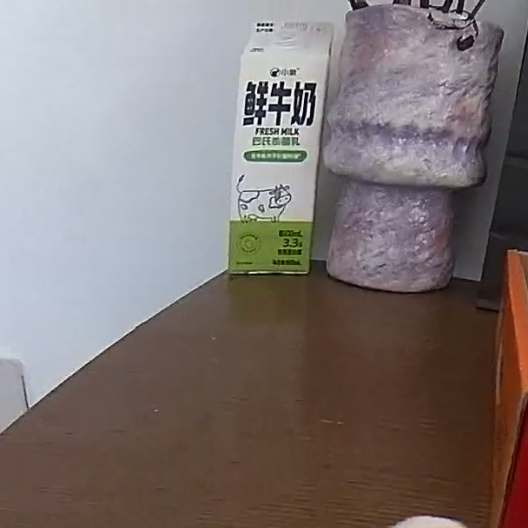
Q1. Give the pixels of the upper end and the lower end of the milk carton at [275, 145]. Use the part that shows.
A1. [286, 20] and [269, 272]

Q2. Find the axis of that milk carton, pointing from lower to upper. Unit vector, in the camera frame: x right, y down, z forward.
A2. [-0.01, -0.98, -0.21]

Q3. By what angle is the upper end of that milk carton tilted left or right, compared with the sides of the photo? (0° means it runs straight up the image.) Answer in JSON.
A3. {"direction": "right", "degrees": 4}

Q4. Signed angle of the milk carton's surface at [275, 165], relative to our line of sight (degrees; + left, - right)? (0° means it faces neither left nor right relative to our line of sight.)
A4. 6

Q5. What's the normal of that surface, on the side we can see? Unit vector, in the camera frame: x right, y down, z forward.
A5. [-0.11, 0.21, -0.97]

